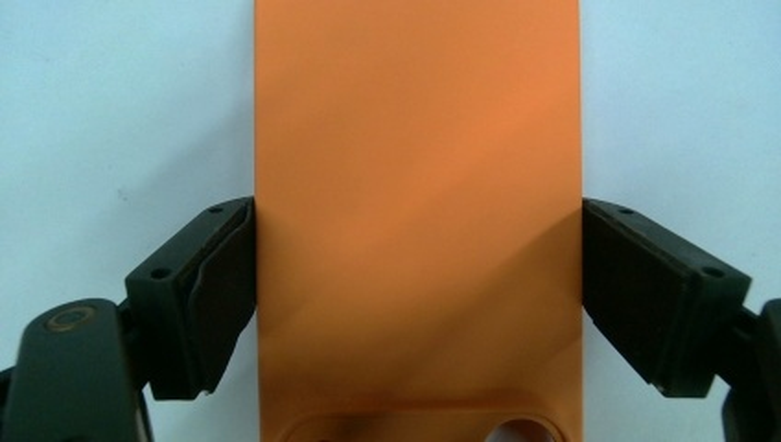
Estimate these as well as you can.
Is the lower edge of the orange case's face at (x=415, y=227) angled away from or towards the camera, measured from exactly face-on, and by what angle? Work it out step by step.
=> Normal (right, down, forward): [0.04, 0.02, -1.00]
Result: 2 degrees away
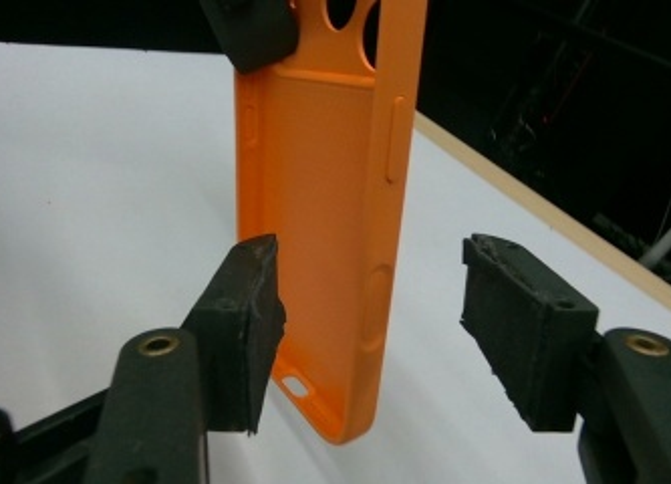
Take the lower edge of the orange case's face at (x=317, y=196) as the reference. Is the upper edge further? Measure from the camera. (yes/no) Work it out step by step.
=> Normal (right, down, forward): [-0.76, 0.18, -0.62]
Result: No
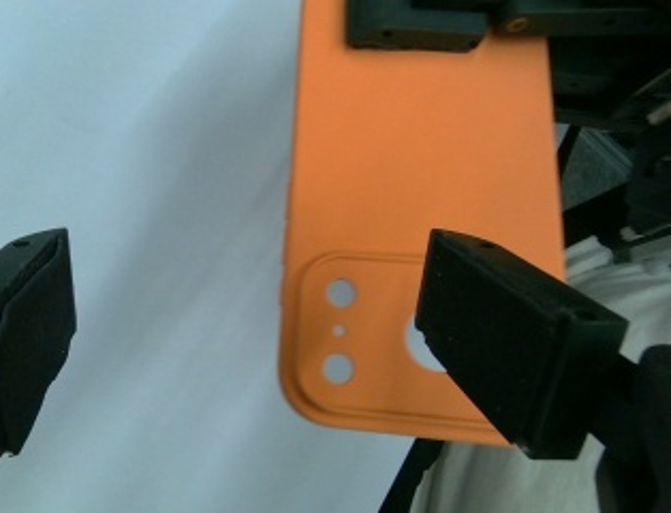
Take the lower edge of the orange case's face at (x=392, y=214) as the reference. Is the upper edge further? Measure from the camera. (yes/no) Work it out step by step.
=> Normal (right, down, forward): [0.18, -0.24, -0.95]
Result: Yes
